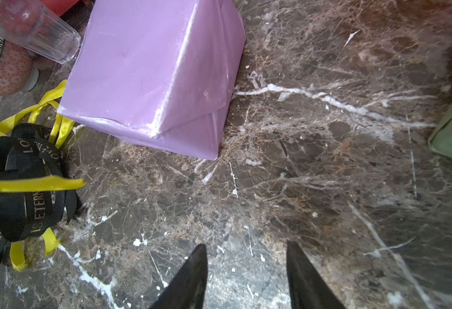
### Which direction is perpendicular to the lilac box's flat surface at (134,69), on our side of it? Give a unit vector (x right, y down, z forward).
x=-0.42, y=-0.19, z=-0.89

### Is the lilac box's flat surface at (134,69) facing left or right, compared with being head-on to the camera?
left

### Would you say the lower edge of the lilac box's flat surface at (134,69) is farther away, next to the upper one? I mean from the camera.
no

